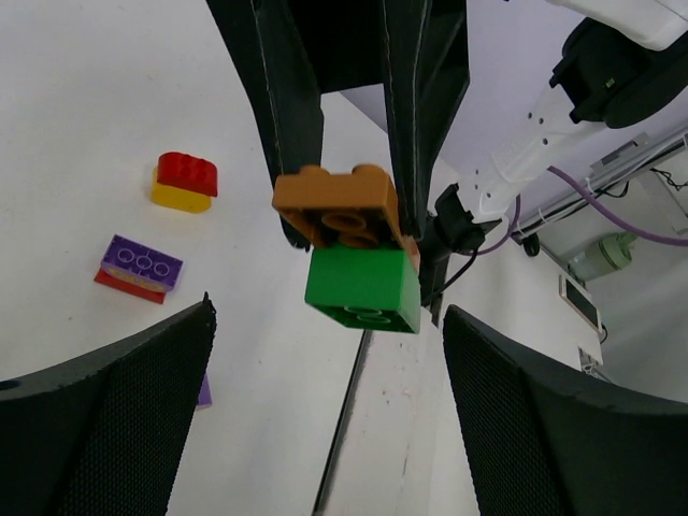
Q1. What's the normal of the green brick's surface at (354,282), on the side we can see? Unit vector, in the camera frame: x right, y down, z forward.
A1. [-0.33, -0.28, -0.90]

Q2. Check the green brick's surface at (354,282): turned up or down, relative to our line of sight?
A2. Up.

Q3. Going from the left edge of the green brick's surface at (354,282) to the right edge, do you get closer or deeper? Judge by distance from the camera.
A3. Closer.

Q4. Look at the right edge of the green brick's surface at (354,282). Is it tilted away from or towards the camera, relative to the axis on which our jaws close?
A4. Towards.

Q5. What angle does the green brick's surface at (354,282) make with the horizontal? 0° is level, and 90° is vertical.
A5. 57 degrees.

